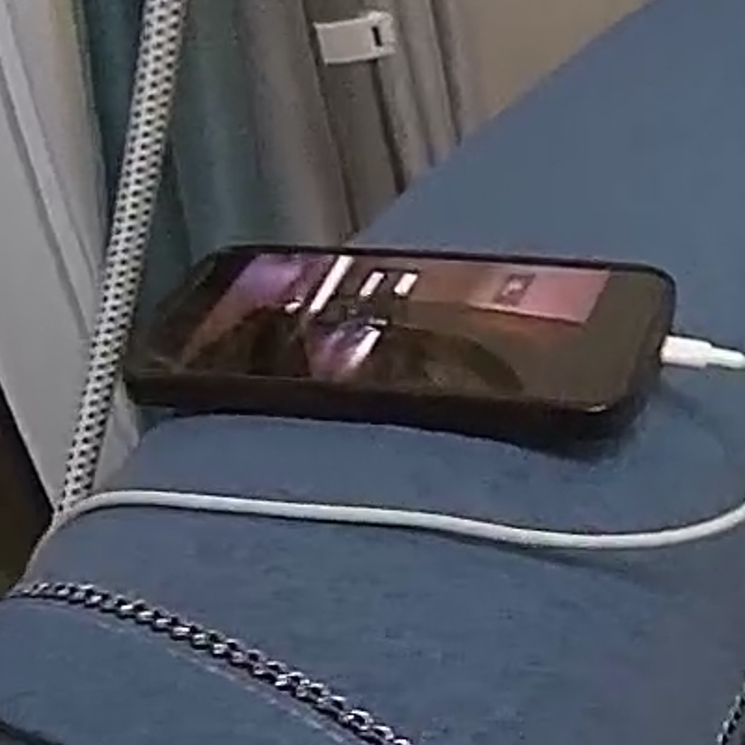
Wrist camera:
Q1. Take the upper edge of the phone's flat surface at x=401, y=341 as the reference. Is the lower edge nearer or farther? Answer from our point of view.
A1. nearer

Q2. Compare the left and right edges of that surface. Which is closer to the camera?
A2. the right edge

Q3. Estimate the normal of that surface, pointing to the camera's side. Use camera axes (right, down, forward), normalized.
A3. (-0.16, -0.80, -0.58)

